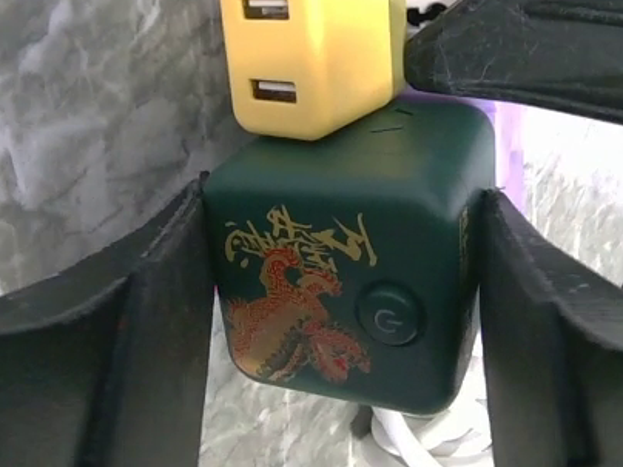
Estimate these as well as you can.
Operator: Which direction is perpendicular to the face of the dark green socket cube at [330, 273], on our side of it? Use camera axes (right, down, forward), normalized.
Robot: (-0.38, 0.43, -0.82)
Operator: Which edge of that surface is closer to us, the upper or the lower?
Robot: Upper
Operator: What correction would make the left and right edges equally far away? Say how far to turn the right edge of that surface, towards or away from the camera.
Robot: Turn it 24° away from the camera
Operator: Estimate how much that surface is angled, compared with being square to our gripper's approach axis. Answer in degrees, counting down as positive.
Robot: -33
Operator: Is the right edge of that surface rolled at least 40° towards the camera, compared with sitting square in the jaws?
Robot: No
